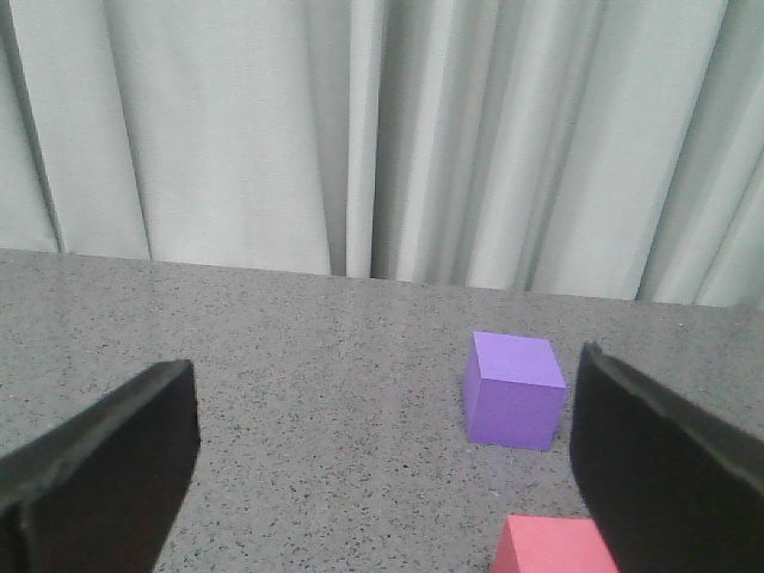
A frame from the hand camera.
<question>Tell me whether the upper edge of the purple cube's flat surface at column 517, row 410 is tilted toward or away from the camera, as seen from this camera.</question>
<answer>toward</answer>
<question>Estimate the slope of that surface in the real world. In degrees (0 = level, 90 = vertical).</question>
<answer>90°</answer>
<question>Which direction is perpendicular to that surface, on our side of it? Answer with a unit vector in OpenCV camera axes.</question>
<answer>[-0.08, 0.47, -0.88]</answer>
